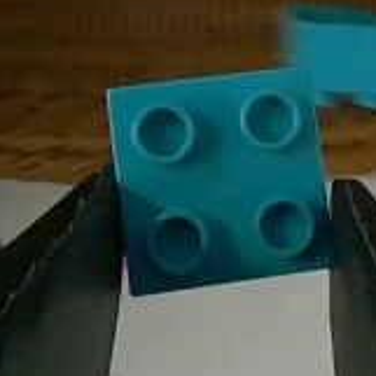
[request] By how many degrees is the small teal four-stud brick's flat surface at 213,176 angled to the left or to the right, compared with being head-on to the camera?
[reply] 1° left
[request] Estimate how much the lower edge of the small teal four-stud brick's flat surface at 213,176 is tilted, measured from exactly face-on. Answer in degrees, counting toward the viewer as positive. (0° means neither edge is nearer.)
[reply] 1
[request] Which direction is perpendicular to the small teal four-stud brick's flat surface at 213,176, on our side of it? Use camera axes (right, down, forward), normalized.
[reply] (-0.05, 0.00, -1.00)
